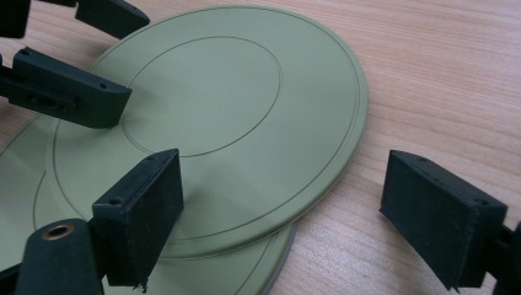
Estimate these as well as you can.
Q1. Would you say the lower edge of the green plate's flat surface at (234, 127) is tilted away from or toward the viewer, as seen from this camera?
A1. Toward.

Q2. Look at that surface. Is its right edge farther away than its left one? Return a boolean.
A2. False

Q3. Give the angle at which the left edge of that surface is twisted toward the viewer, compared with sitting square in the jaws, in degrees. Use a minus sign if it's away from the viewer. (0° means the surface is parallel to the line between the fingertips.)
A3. -9

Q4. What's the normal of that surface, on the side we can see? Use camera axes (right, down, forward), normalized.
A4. x=-0.15, y=-0.54, z=-0.83

